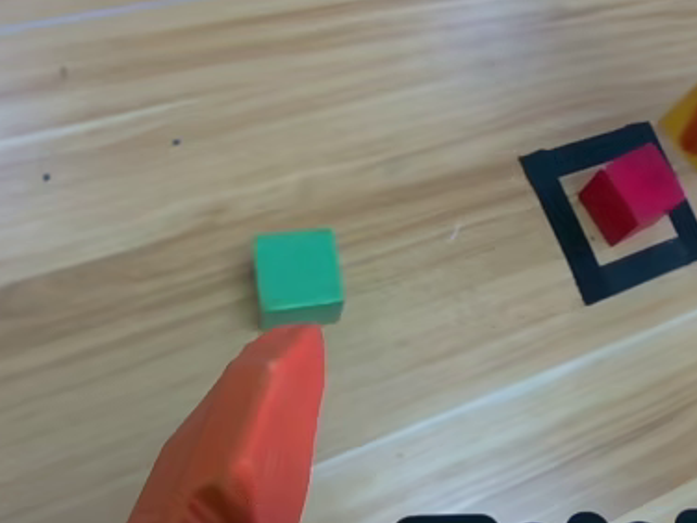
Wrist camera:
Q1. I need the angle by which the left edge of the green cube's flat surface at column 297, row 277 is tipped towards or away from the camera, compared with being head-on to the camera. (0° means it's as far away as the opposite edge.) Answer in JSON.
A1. {"direction": "towards", "degrees": 2}

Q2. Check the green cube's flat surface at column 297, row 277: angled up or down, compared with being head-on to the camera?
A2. Up.

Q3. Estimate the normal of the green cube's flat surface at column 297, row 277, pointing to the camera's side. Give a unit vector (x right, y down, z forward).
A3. [0.09, -0.34, -0.94]

